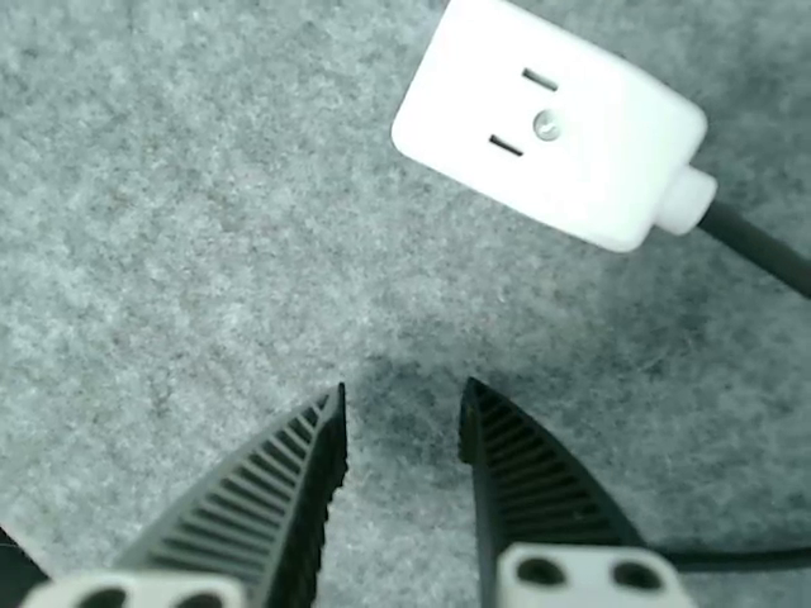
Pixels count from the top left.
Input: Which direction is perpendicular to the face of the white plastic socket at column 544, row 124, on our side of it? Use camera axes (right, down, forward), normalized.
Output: [-0.07, 0.16, -0.99]
